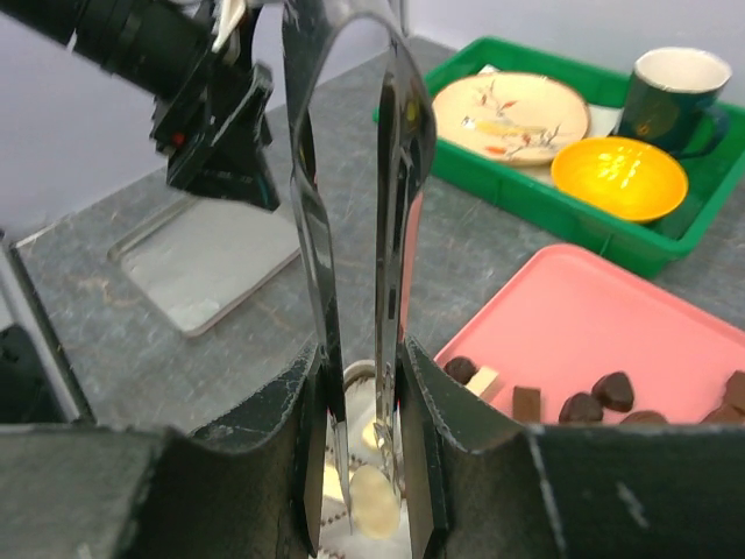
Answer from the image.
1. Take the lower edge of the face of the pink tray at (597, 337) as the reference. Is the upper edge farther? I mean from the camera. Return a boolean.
True
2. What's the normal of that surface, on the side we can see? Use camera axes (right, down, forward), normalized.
[-0.10, -0.61, -0.79]
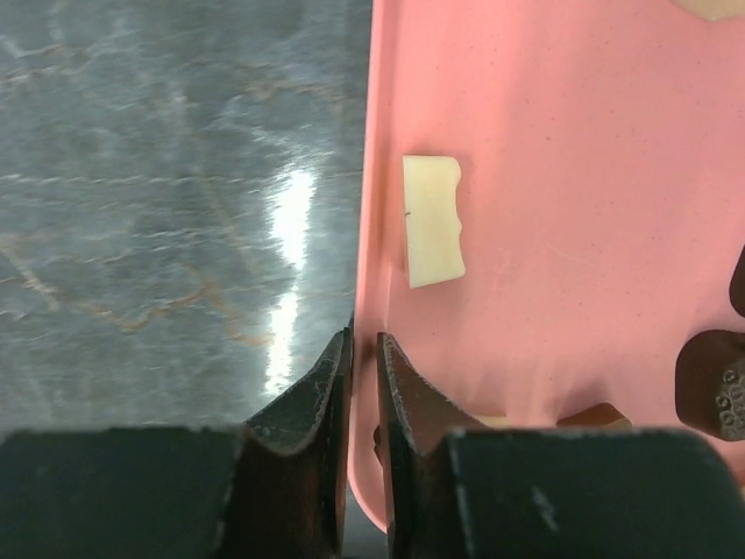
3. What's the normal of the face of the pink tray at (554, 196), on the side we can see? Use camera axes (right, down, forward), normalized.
[-0.05, 0.22, -0.98]
